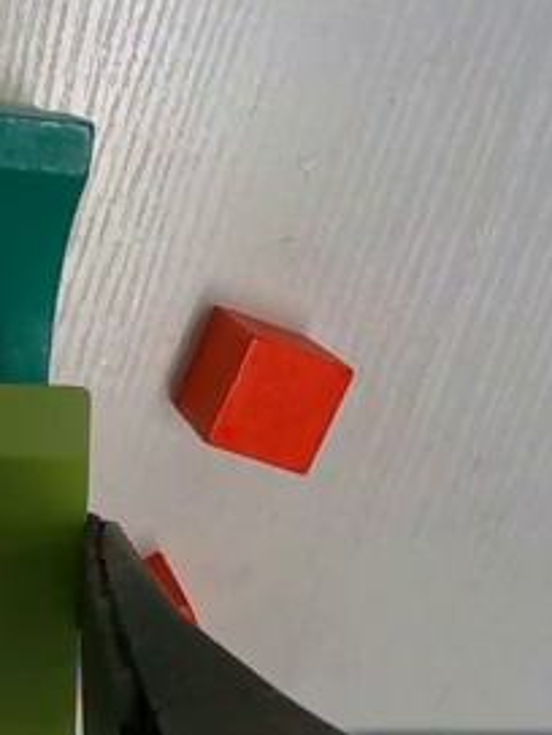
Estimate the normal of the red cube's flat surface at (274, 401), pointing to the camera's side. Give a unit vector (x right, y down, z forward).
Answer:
[0.32, 0.28, -0.91]
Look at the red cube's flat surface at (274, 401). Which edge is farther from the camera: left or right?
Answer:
Right.
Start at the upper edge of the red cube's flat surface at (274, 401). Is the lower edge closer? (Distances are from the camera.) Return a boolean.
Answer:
False
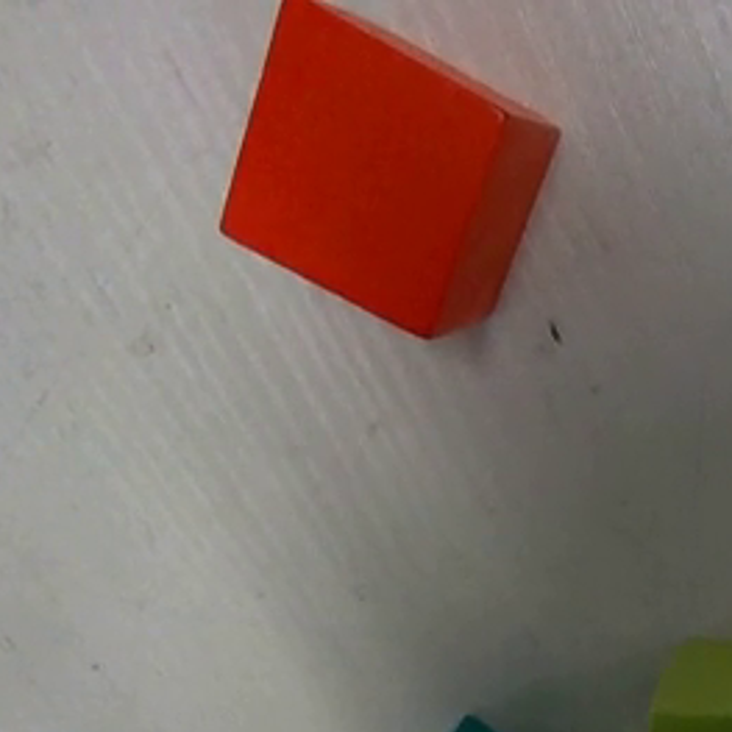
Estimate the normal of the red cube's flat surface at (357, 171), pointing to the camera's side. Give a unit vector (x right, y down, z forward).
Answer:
[-0.37, 0.16, -0.91]
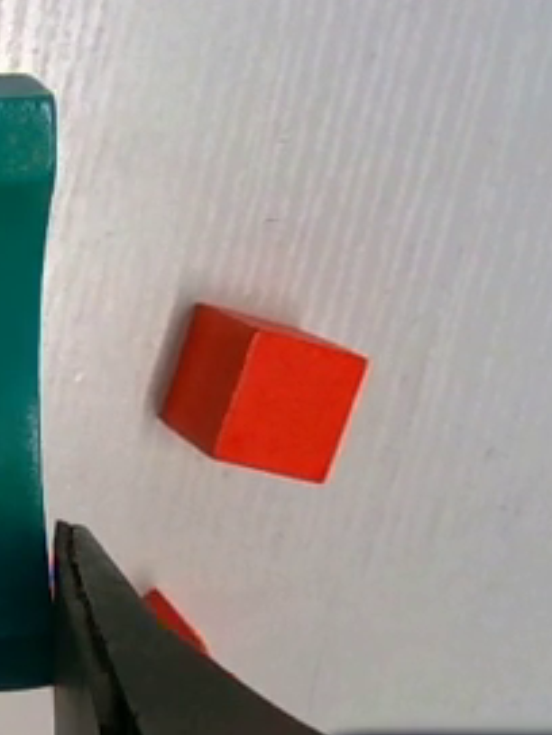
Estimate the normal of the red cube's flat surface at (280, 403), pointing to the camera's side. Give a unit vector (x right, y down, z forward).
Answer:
[0.44, 0.23, -0.87]
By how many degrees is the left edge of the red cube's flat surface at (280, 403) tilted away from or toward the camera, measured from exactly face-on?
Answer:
Toward by 27°.
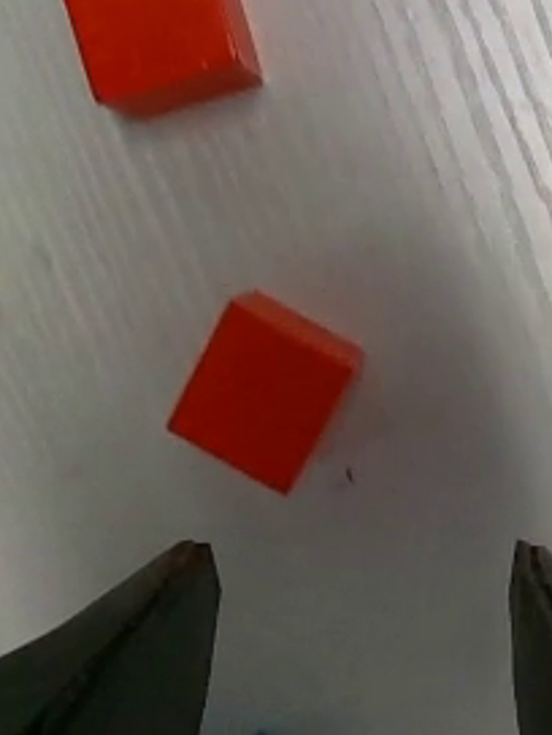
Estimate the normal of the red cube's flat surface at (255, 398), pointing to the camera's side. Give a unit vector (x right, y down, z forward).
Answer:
[-0.15, 0.11, -0.98]
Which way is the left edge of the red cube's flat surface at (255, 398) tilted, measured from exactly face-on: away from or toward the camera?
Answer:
Away.
